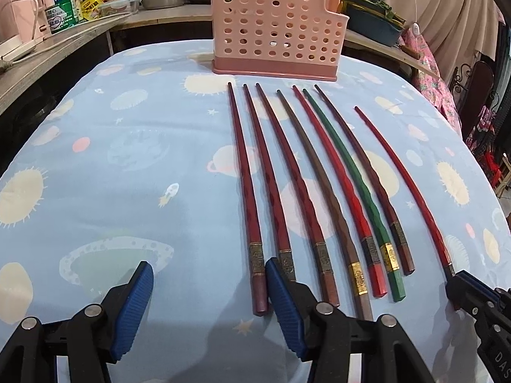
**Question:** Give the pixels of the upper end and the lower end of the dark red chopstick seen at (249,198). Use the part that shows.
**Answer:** (229,82) and (261,315)

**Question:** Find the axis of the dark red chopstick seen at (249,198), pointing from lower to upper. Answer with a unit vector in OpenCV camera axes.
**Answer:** (-0.13, -0.78, 0.61)

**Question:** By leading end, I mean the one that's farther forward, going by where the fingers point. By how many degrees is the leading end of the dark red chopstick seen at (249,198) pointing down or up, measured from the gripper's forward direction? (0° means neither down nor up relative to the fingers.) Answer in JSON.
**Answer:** {"direction": "up", "degrees": 39}

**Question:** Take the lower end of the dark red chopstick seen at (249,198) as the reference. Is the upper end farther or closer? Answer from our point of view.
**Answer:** farther

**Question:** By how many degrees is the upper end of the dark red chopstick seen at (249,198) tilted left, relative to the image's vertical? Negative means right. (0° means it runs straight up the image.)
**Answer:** 8

